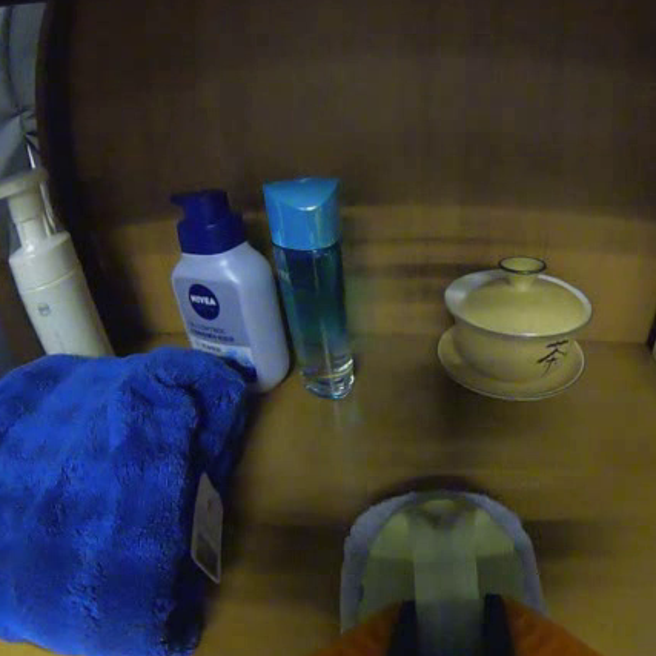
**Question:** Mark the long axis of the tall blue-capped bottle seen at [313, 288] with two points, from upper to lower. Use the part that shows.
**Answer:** [295, 177] and [337, 399]

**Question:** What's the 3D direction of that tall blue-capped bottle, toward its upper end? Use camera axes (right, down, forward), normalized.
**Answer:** x=-0.16, y=-0.88, z=-0.44

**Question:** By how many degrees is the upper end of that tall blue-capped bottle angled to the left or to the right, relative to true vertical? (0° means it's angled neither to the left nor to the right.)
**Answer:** 0°

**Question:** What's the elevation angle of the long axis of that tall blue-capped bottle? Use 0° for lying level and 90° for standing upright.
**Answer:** 86°

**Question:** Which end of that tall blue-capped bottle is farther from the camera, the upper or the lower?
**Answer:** lower

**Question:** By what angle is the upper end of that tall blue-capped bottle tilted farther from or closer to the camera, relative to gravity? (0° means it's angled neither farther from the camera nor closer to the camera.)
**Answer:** farther by 4°

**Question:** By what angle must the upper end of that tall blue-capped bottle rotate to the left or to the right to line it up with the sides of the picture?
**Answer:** turn it right by 11°

